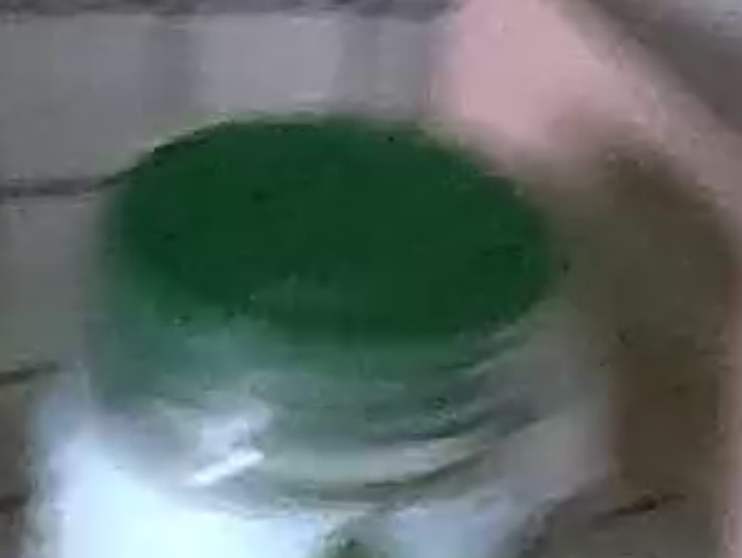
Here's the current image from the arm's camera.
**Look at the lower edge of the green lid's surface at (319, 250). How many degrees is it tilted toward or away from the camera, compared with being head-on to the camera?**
56 degrees toward

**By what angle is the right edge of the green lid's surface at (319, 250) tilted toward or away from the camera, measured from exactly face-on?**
8 degrees away

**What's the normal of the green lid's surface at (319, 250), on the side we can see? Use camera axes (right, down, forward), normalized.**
[0.10, -0.81, -0.57]

